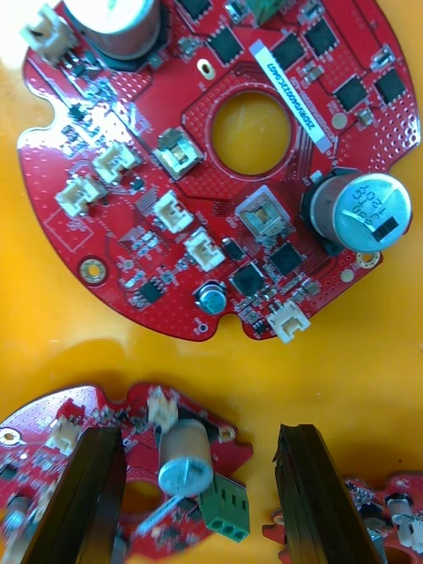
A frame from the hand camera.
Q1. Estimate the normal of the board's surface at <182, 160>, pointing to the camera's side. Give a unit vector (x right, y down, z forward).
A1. (0.06, 0.28, -0.96)

